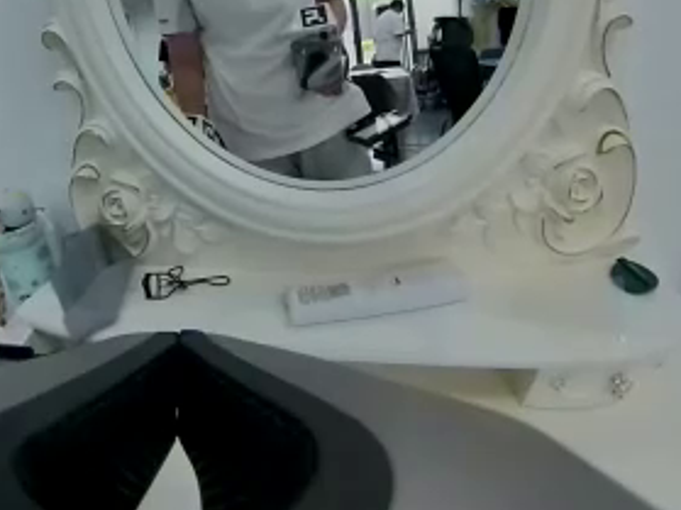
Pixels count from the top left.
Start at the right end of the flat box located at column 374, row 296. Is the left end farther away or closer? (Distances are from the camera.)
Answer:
closer
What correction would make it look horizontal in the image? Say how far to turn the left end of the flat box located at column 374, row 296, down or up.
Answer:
turn it 8 degrees up
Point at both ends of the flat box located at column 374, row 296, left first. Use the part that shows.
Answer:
column 286, row 307 and column 466, row 280
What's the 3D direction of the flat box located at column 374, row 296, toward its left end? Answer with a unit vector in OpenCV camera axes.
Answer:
[-0.98, 0.13, -0.17]
